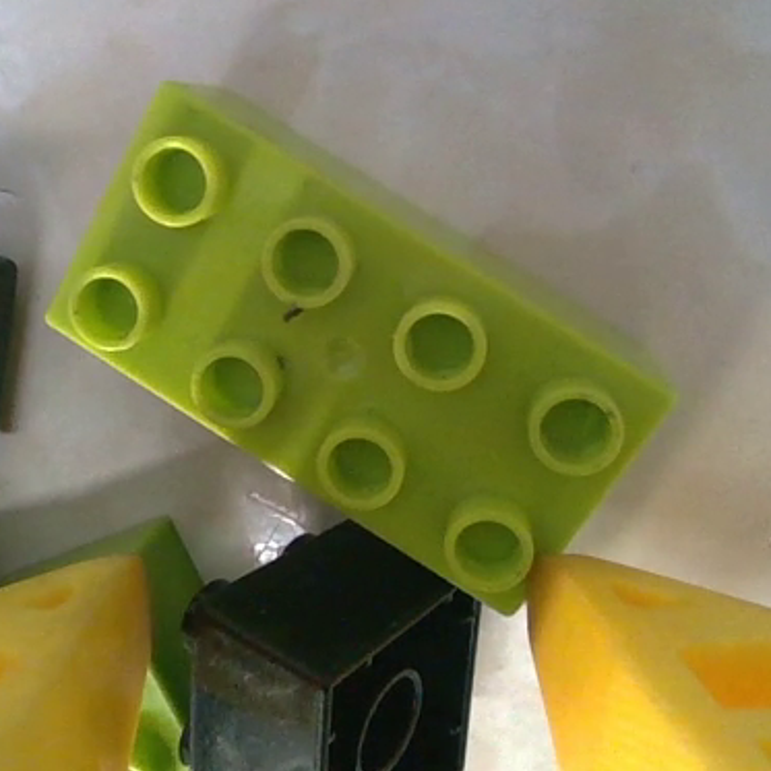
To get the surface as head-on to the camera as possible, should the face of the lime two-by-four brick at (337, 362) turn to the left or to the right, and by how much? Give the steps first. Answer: Normal (right, down, forward): [-0.12, 0.25, -0.96]
Result: turn it right by 10 degrees
